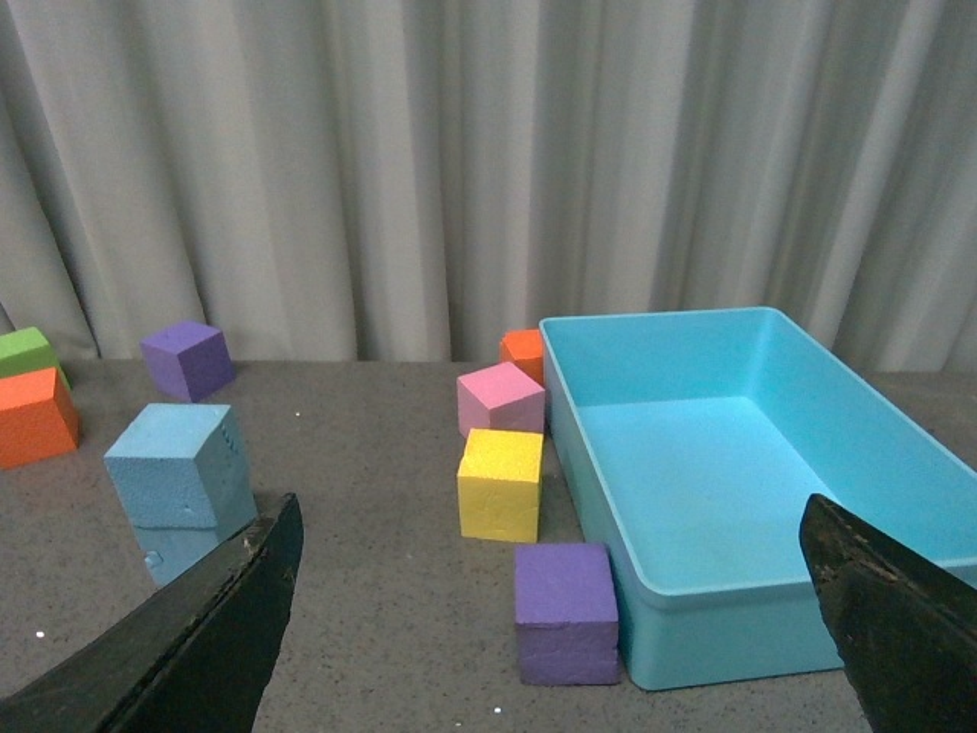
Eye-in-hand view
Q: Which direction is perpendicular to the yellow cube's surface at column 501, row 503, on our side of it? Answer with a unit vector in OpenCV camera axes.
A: [-0.15, 0.51, -0.85]
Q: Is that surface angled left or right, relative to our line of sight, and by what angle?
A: left by 11 deg
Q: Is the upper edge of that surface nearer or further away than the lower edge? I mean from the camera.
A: nearer
